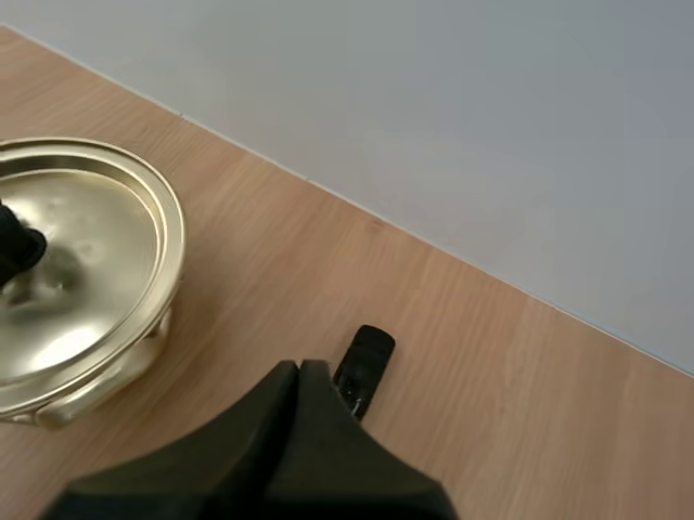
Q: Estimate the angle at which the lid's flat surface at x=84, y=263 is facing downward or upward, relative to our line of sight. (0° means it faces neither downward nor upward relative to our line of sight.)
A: upward by 33°
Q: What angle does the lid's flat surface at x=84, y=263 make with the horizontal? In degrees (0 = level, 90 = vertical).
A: 3°
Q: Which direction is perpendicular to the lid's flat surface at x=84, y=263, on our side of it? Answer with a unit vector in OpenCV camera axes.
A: x=0.15, y=-0.53, z=-0.84
